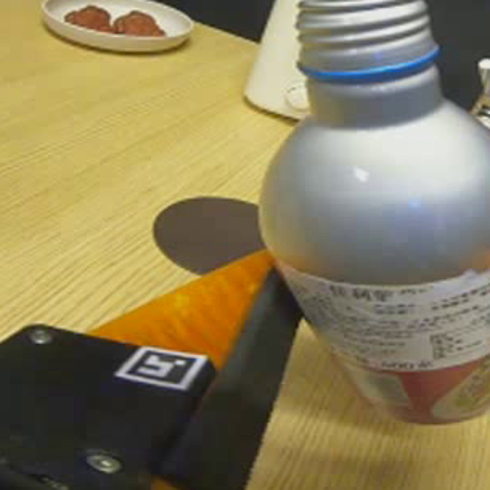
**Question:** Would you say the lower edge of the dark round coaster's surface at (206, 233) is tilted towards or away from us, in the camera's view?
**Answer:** Towards us.

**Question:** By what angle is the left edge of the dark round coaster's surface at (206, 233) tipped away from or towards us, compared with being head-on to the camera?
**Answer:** Towards us by 10°.

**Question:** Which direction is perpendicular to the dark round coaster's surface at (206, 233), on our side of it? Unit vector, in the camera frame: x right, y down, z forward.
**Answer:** [0.17, -0.68, -0.71]

